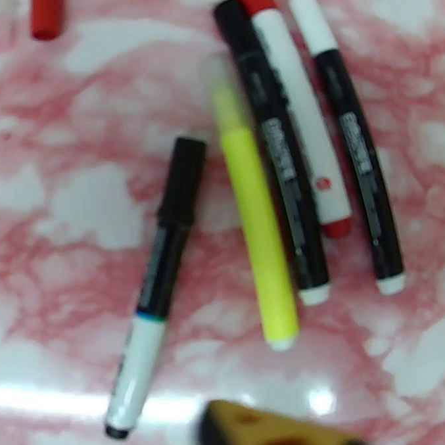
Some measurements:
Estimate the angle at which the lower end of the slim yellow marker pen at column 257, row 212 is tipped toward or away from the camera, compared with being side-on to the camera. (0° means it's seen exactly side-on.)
2 degrees toward the camera
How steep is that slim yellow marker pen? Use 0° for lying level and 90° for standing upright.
1 degree
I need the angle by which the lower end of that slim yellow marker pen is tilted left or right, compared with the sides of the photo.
14 degrees right
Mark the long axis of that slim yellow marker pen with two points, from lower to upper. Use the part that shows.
column 283, row 349 and column 218, row 78
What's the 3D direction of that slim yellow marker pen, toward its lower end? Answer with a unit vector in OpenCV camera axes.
(0.24, 0.97, -0.04)
